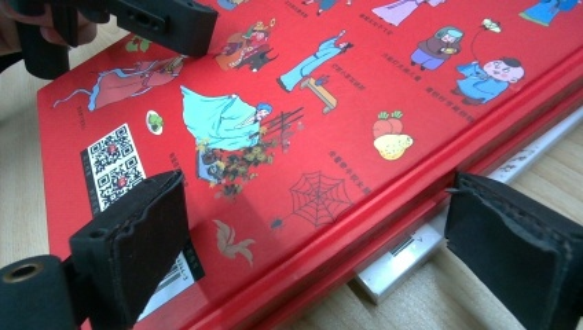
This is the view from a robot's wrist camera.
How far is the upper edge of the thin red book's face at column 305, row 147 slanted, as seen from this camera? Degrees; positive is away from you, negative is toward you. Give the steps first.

Normal (right, down, forward): [-0.24, -0.49, -0.84]
Result: 33

